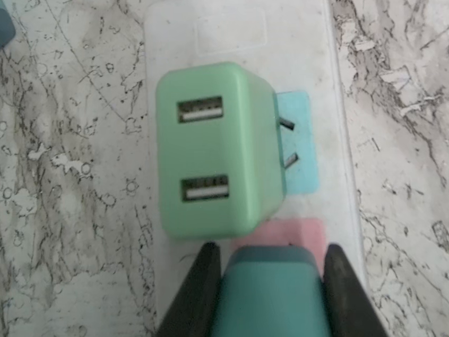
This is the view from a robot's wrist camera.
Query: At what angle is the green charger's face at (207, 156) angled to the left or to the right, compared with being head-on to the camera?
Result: left by 17°
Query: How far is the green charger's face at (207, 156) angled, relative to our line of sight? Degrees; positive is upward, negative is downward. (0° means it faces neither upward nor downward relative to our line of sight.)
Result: -4
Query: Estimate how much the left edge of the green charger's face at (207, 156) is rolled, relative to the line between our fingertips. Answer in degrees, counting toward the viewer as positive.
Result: -8
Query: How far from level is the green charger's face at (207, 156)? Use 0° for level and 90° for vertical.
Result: 4°
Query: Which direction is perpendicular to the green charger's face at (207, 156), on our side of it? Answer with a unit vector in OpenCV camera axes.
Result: [-0.25, 0.10, -0.96]
